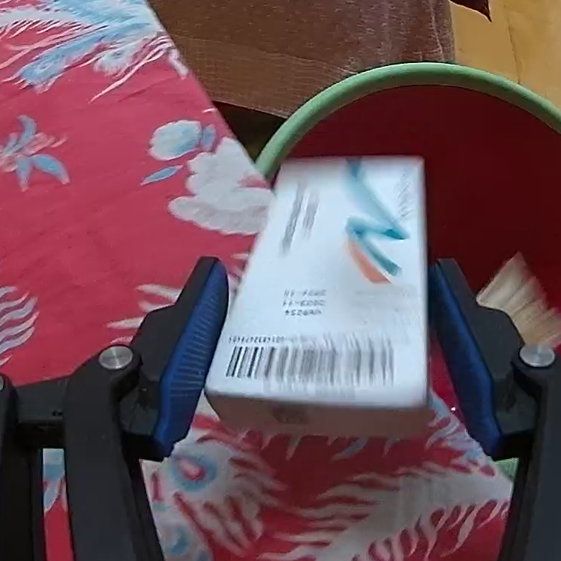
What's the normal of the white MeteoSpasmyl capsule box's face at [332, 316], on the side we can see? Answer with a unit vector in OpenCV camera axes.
(-0.11, -0.59, -0.80)
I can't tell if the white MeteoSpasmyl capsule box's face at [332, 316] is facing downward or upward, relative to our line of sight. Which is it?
Up.
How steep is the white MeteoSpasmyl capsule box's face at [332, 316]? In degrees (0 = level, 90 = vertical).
14°.
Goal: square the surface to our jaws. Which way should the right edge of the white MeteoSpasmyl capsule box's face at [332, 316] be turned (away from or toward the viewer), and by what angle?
Turn it away from the viewer by 3°.
